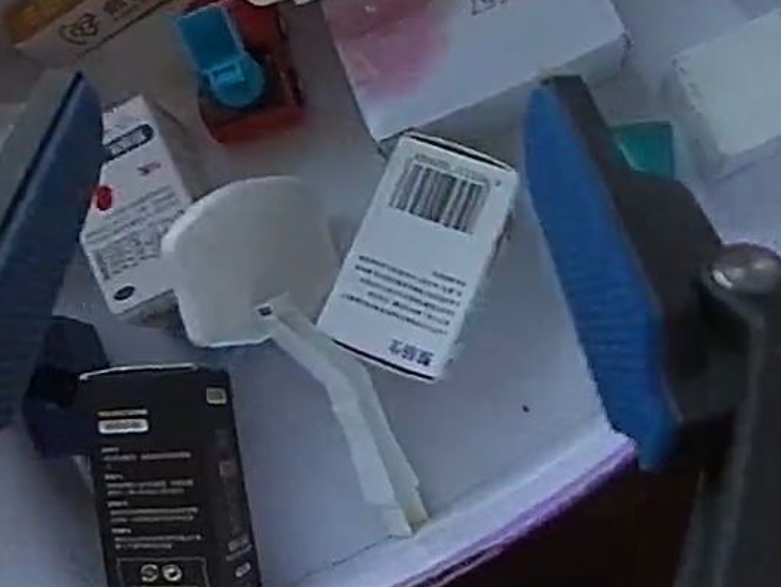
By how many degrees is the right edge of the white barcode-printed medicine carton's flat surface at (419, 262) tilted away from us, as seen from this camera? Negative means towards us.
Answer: -9
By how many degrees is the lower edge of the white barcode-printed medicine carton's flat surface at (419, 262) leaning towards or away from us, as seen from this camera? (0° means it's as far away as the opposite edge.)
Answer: 7° towards
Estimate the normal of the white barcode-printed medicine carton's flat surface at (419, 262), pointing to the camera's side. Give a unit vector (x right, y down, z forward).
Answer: x=-0.18, y=-0.09, z=-0.98
